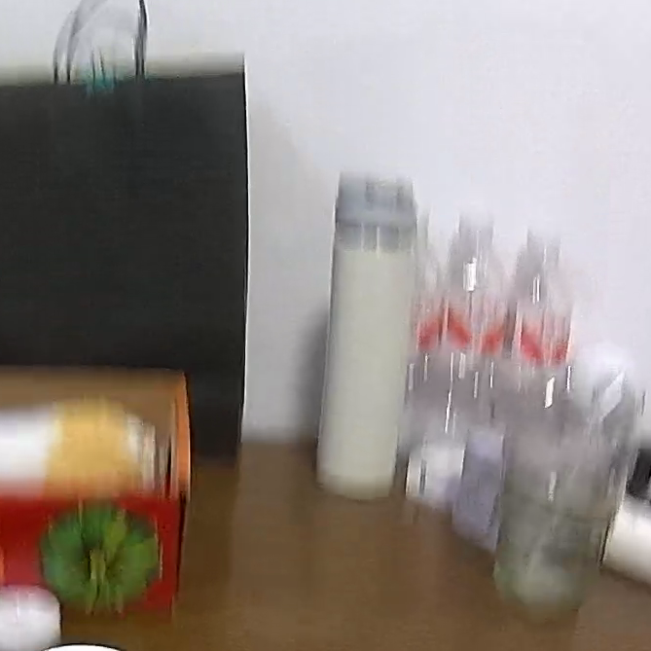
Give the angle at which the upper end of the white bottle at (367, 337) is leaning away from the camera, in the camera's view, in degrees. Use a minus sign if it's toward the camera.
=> -6
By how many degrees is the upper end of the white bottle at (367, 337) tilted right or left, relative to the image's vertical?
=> Right by 5°
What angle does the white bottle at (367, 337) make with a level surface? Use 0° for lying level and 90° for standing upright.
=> 88°
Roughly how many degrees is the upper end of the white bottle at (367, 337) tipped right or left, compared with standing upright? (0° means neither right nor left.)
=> 0°
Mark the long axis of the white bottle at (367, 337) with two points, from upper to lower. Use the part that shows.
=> (376, 179) and (349, 496)
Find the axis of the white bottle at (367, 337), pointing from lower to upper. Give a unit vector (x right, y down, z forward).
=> [0.09, -0.99, -0.09]
